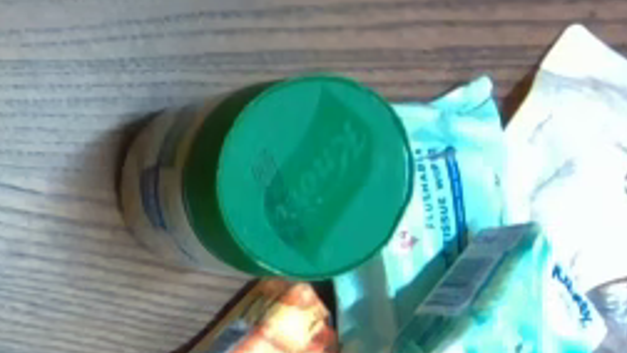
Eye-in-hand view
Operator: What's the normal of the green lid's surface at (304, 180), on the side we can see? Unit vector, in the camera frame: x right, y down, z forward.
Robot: (0.52, -0.04, -0.86)
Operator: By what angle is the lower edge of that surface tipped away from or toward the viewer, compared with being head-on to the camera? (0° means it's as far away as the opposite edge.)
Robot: Toward by 2 deg.
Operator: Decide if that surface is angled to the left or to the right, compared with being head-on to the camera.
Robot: Right.
